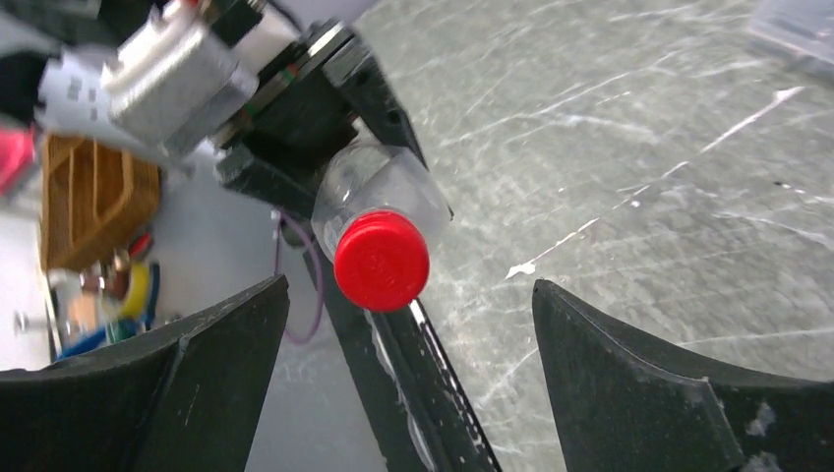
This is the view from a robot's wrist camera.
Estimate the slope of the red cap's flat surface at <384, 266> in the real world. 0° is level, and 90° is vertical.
41 deg
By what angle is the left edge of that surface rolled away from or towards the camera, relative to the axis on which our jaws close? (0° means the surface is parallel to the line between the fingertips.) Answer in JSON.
{"direction": "towards", "degrees": 1}
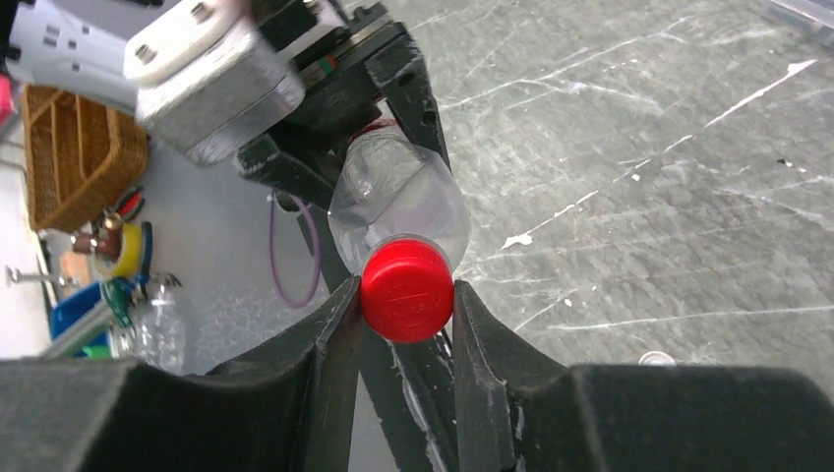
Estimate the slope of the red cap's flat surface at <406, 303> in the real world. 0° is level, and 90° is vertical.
42 deg
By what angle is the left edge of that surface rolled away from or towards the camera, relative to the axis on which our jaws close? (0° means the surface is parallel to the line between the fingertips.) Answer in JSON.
{"direction": "towards", "degrees": 4}
